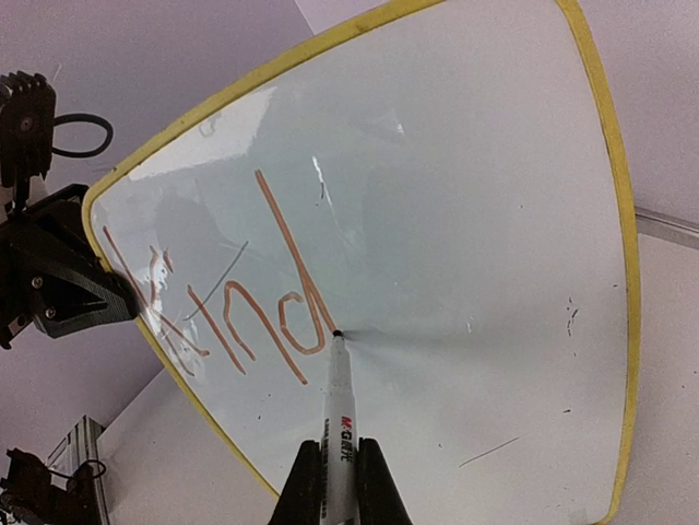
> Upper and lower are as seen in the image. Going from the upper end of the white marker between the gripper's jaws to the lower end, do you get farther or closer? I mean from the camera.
Closer
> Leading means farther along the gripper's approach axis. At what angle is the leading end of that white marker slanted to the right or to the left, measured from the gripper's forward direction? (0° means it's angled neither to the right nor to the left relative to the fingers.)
0°
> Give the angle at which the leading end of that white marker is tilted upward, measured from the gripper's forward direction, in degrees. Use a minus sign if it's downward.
-7
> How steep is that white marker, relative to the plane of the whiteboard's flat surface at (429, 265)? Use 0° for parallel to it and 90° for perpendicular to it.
75°
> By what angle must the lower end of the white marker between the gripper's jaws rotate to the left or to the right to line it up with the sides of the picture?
0°
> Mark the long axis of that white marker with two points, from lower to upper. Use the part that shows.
(338, 524) and (339, 330)
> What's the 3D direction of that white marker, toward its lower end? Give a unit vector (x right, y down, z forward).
(0.02, 0.33, -0.94)
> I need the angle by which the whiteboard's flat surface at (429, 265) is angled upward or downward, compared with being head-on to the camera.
Downward by 27°
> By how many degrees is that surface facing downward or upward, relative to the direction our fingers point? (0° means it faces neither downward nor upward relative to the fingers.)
Downward by 1°
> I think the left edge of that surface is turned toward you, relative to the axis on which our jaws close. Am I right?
No
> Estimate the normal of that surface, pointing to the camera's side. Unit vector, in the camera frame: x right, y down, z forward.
(-0.21, 0.44, -0.87)
